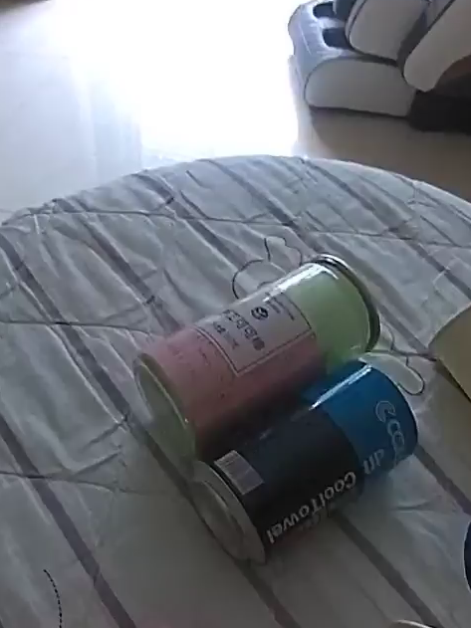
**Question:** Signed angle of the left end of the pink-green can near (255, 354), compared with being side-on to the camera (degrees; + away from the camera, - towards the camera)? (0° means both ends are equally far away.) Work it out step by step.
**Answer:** Ends: left (146, 421); right (363, 285)
Axis, right to left (right, down, forward): (-0.79, 0.47, -0.39)
Result: -24

